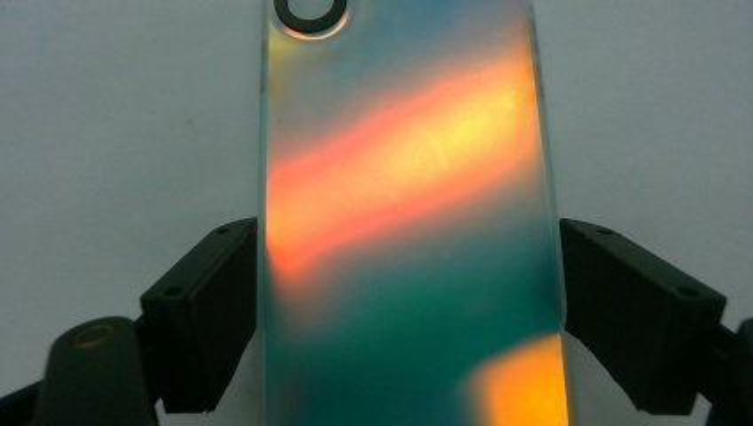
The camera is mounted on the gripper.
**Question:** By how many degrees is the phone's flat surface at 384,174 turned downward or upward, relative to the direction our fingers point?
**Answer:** 25° upward

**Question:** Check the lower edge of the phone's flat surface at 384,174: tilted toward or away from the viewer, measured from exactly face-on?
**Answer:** toward the viewer

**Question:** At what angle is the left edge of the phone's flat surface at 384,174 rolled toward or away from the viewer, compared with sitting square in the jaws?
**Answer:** 3° toward the viewer

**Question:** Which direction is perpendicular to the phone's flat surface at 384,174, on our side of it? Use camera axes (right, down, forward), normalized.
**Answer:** (0.06, -0.13, -0.99)

